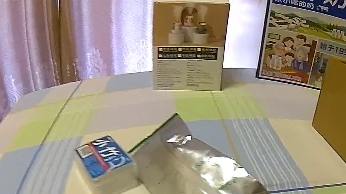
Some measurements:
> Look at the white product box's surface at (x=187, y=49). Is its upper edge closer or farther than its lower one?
closer
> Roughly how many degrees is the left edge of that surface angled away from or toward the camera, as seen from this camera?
away from the camera by 4 deg
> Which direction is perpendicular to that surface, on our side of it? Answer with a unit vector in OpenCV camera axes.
(-0.10, 0.37, -0.92)
